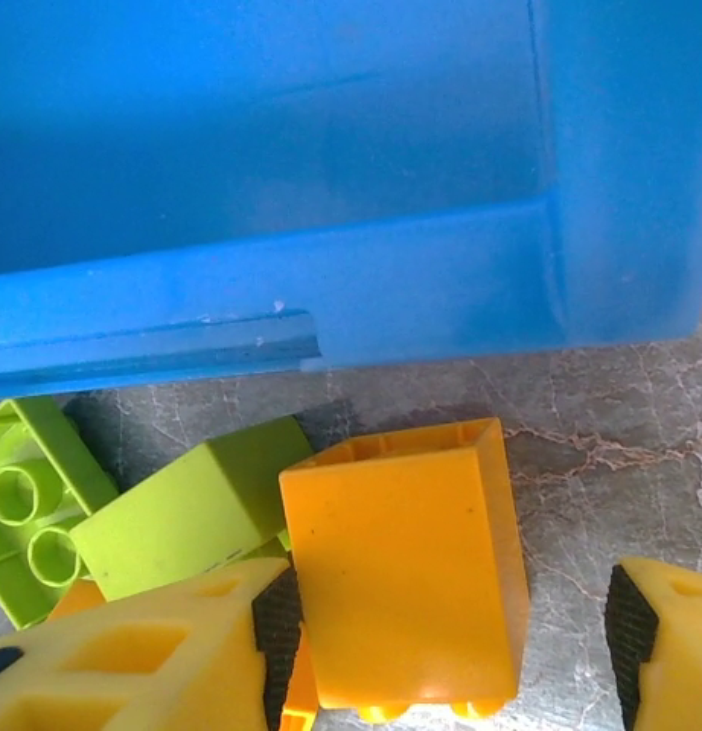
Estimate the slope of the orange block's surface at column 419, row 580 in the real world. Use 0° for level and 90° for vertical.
3 deg.
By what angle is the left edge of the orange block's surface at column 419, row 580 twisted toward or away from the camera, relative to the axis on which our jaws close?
8 deg away.
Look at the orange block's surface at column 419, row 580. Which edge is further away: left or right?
Left.
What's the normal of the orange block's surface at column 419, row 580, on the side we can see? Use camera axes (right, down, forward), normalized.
x=-0.30, y=0.04, z=-0.95
